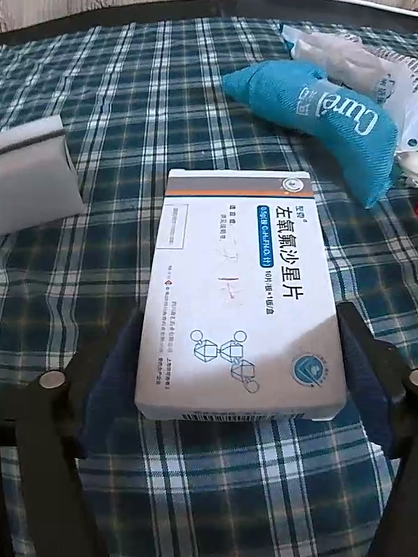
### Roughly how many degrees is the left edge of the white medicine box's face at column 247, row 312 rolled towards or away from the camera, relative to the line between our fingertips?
Towards the camera by 2 degrees

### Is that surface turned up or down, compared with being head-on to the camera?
Up

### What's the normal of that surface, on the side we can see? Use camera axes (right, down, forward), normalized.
[-0.03, -0.49, -0.87]

